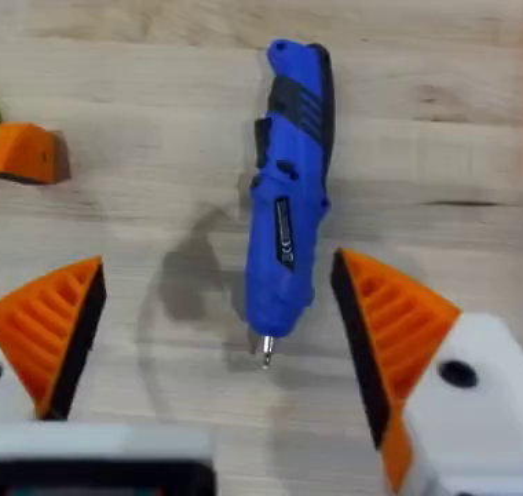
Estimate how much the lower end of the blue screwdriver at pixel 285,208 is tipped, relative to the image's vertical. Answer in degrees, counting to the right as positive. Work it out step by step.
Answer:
Ends: lower 265,367; upper 306,41
Result: -7
